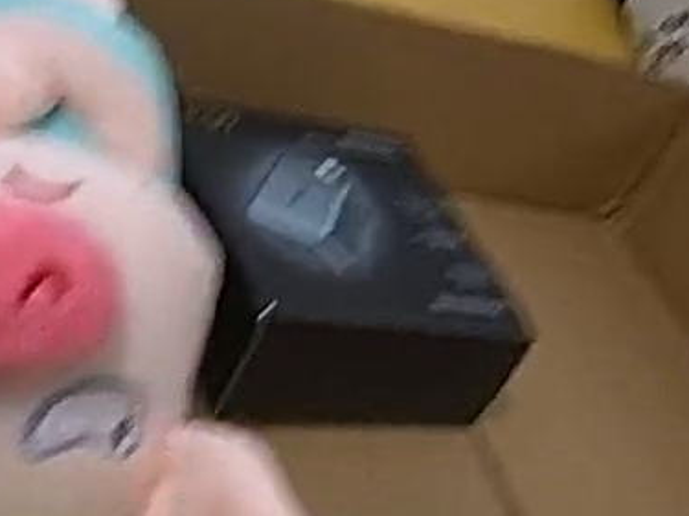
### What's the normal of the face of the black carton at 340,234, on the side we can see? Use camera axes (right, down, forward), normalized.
x=0.45, y=-0.73, z=-0.52

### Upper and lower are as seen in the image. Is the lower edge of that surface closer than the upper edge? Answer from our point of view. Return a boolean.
True

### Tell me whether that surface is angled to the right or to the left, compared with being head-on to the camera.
Right

